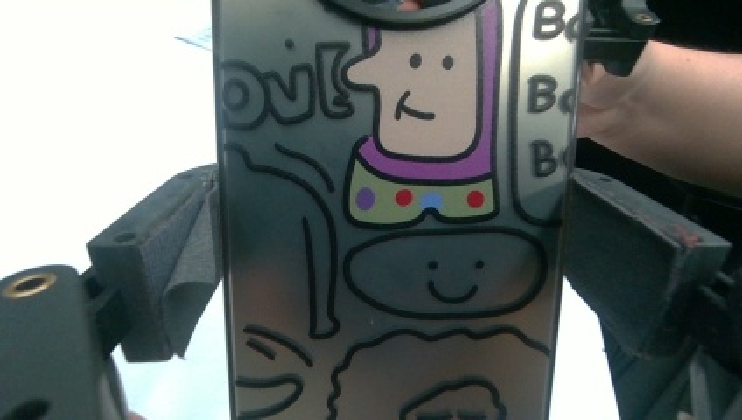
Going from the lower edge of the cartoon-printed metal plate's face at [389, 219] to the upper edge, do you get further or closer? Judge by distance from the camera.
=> Closer
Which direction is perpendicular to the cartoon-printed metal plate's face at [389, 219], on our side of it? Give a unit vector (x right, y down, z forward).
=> (0.02, 0.20, -0.98)
